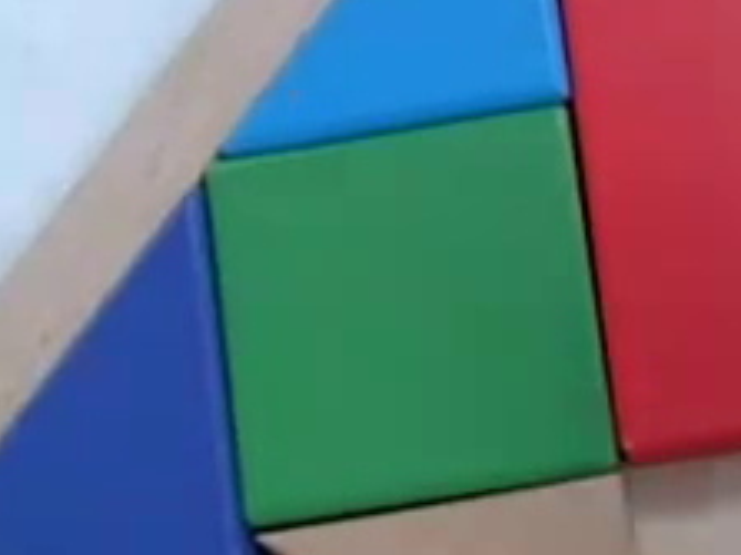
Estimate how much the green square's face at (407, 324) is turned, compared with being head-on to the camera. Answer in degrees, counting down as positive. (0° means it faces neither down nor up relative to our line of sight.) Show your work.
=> Normal (right, down, forward): x=-0.20, y=-0.19, z=-0.96
Result: -9
